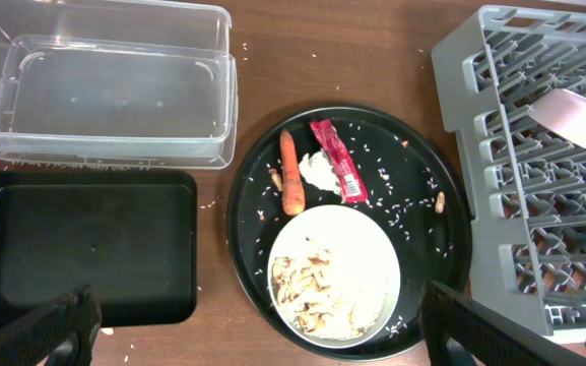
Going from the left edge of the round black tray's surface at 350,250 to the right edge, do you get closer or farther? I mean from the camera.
farther

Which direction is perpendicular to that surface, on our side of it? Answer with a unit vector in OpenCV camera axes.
x=0.27, y=-0.26, z=-0.93

